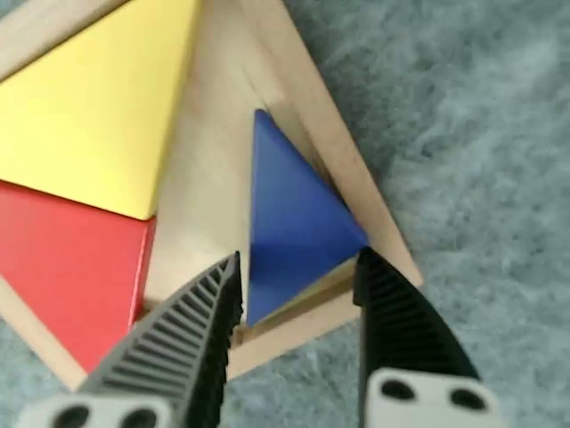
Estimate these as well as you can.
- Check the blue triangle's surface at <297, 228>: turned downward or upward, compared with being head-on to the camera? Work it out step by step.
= Normal (right, down, forward): [-0.03, 0.38, -0.93]
Result: down
